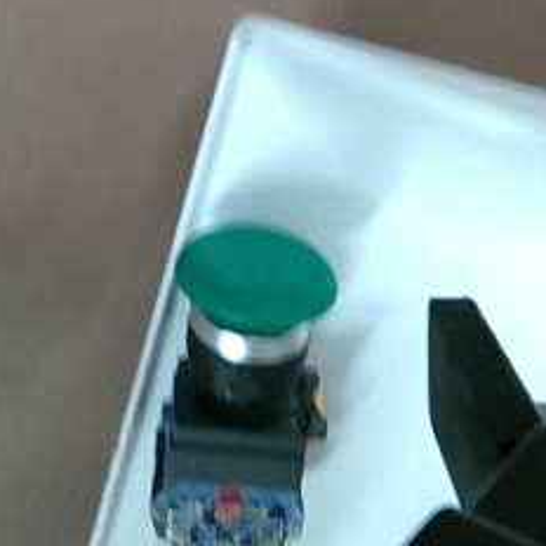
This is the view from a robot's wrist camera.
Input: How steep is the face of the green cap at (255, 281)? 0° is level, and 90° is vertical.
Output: 68°
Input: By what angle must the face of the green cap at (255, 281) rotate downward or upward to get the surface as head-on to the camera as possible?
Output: turn it 39° downward
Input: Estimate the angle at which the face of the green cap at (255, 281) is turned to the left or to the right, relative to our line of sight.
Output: 8° to the right
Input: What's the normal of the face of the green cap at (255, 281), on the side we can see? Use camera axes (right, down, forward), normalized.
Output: (0.12, -0.63, -0.77)
